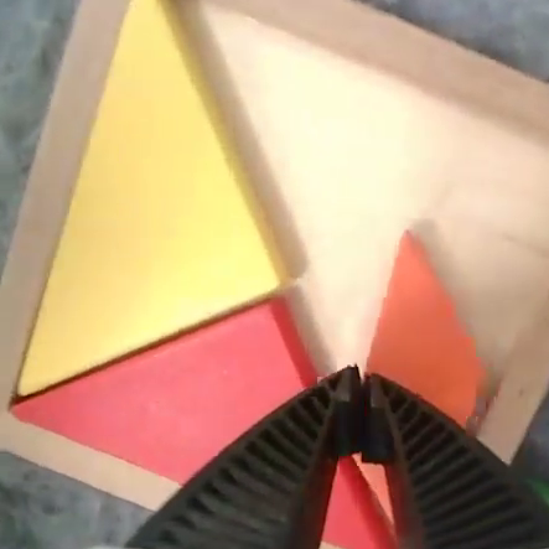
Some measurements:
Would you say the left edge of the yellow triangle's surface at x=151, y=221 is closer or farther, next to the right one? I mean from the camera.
farther
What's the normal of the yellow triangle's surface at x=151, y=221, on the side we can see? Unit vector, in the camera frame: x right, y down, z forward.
(-0.35, 0.13, -0.93)
